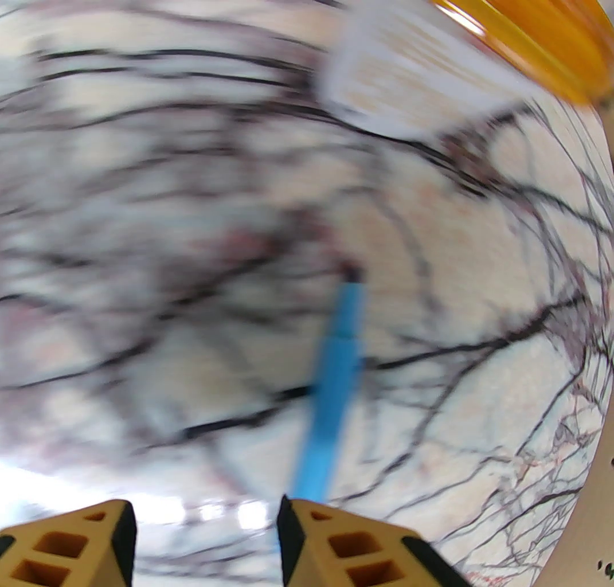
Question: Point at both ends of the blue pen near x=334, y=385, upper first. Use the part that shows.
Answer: x=353, y=266 and x=306, y=500

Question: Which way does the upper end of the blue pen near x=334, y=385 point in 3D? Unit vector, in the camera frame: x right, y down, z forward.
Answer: (0.16, -0.96, 0.22)

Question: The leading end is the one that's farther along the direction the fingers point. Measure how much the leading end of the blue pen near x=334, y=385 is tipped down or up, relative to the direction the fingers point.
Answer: 53° up.

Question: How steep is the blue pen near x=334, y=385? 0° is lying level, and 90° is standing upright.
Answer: 10°.

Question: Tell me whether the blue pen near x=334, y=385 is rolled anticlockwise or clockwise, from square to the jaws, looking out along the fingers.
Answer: Clockwise.

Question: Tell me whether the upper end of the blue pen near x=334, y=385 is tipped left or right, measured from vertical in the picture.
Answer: Right.

